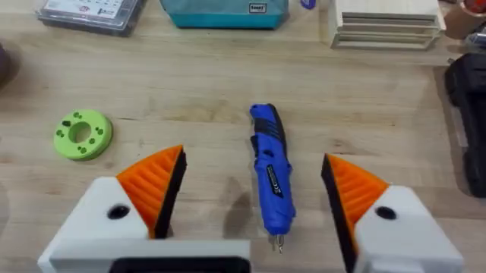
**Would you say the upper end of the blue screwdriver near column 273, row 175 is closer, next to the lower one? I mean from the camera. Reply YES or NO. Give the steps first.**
Ends: upper column 266, row 103; lower column 280, row 253
Axis, lower to upper (right, down, forward): (-0.05, -0.92, 0.39)
Result: NO

